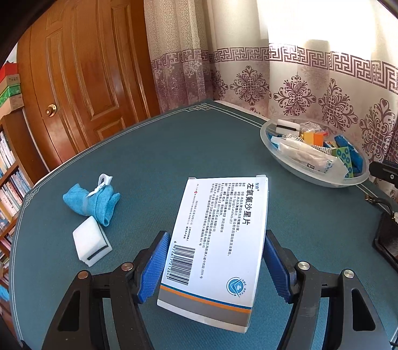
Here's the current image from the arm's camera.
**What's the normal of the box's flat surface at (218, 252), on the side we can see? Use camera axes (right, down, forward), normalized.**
(-0.43, -0.53, -0.73)

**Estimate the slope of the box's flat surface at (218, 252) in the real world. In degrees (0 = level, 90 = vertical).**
21°

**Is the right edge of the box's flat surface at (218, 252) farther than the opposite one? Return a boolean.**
false

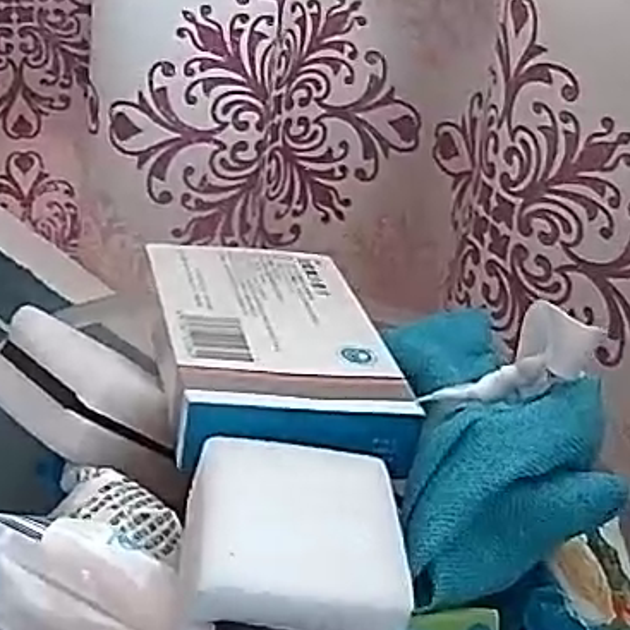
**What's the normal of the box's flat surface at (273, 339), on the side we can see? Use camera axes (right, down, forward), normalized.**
(0.16, -0.90, -0.41)

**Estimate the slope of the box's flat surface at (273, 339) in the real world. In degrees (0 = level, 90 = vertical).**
7°

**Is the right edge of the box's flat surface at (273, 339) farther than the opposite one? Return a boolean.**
true

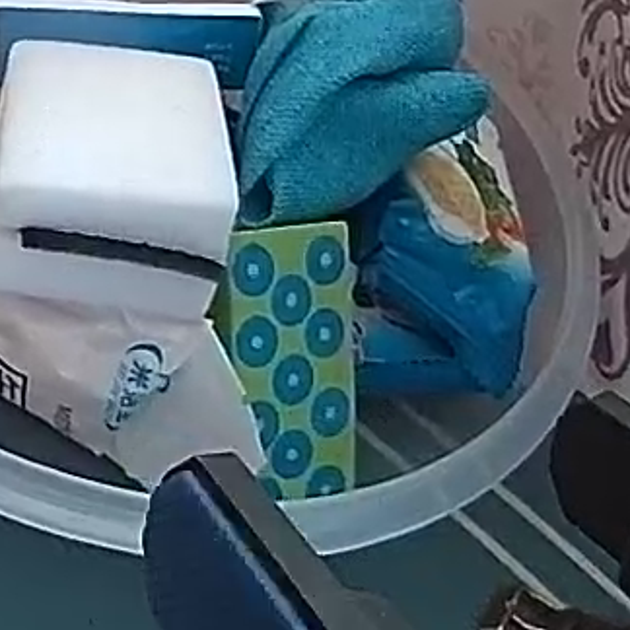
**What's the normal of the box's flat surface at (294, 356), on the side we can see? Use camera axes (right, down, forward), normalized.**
(0.52, 0.05, -0.86)

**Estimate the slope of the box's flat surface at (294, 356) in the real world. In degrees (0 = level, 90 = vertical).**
45°

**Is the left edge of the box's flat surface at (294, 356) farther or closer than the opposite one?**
closer

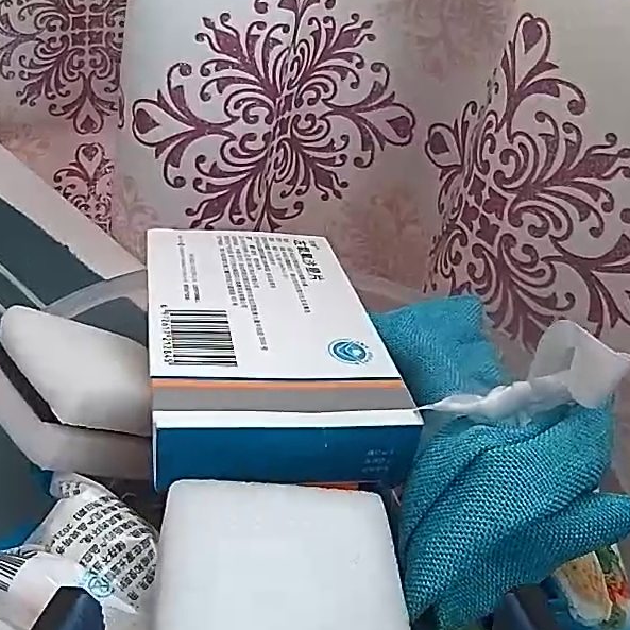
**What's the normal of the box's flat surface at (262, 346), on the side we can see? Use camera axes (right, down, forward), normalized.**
(0.17, -0.84, -0.51)

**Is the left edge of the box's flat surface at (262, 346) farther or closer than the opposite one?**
closer

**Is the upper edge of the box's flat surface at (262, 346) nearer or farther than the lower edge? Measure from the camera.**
farther

